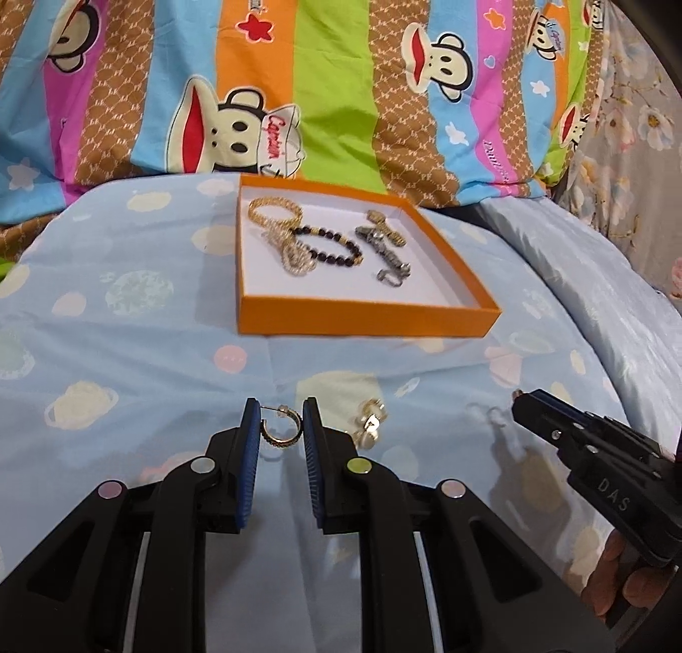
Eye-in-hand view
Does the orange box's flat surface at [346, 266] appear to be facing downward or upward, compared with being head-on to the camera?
Upward
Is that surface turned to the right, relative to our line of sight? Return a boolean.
True
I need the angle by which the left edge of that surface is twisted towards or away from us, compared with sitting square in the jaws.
8° towards us
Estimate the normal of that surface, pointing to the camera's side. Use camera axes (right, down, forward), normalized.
(0.30, -0.63, -0.72)
